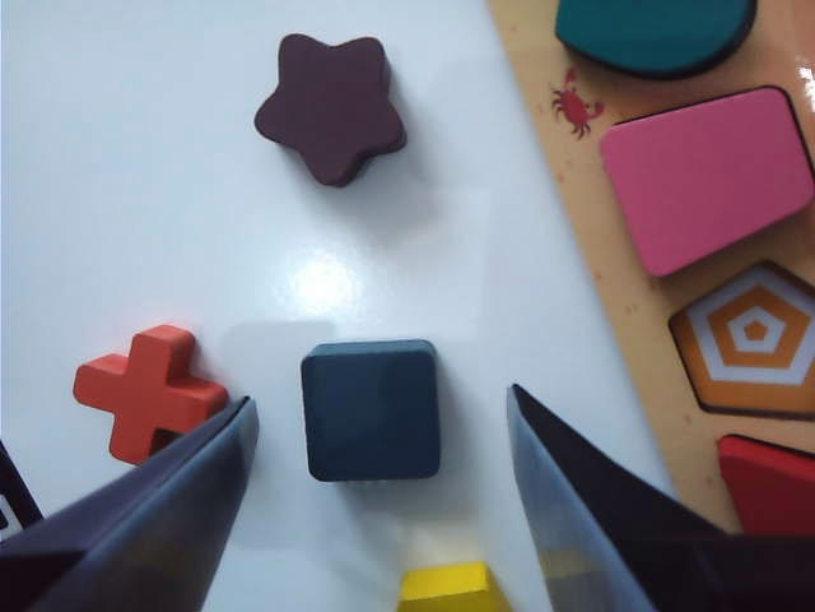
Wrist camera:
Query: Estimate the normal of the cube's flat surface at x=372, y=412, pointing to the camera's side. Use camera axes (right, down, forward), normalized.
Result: x=-0.08, y=0.14, z=-0.99
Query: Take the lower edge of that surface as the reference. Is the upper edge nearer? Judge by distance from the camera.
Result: yes
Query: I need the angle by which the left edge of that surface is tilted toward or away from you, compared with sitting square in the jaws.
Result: 6 deg away
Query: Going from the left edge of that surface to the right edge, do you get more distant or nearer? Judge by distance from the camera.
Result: nearer
